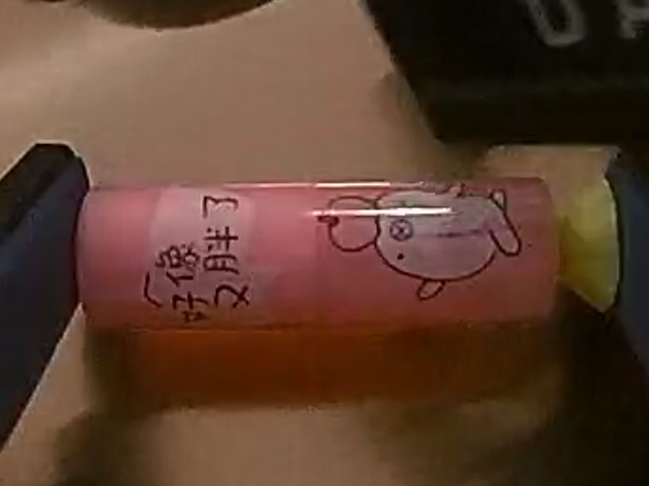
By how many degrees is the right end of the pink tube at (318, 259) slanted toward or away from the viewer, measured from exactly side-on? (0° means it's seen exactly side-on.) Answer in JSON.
{"direction": "none", "degrees": 0}
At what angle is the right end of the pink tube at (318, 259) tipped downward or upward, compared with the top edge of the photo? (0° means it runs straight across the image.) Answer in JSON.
{"direction": "up", "degrees": 1}
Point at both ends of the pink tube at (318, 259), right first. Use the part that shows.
(558, 252) and (78, 257)
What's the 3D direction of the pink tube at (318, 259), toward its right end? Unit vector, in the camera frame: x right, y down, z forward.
x=1.00, y=-0.01, z=0.01
